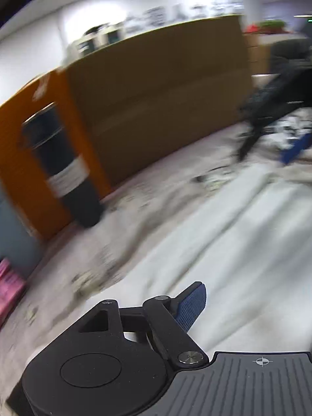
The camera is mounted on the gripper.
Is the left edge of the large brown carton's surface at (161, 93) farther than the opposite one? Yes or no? No
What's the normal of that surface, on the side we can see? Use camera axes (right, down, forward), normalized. (0.30, 0.39, -0.87)
